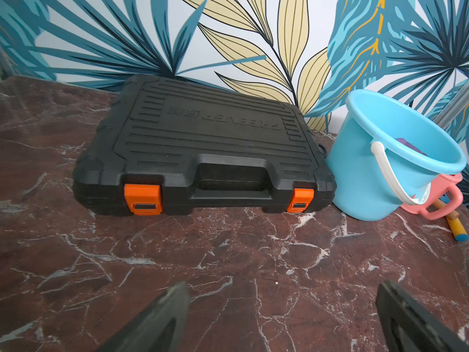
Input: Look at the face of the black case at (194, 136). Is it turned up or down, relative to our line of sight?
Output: Up.
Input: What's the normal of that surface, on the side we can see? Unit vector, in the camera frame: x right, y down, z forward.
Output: [0.14, -0.69, -0.71]
